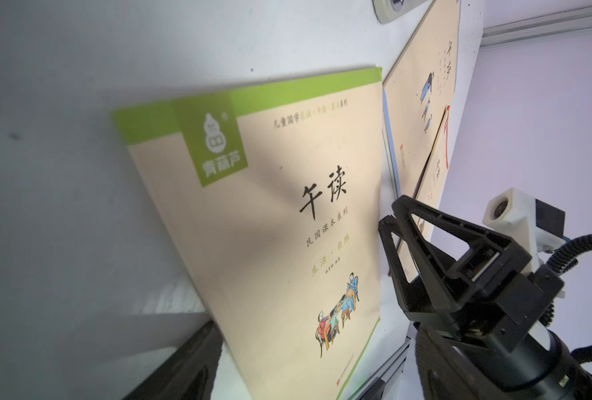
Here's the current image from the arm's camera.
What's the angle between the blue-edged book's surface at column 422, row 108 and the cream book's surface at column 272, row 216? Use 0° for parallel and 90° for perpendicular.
2°
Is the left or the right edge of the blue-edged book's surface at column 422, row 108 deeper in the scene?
the right edge
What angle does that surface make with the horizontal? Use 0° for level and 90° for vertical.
2°
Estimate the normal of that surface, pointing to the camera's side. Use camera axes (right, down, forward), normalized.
[0.74, 0.20, -0.64]
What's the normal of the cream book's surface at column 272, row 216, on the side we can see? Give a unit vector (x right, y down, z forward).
[0.72, 0.20, -0.66]
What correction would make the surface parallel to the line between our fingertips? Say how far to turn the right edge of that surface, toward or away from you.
turn it 51° toward me
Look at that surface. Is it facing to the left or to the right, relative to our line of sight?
to the right
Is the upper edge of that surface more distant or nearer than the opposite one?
nearer
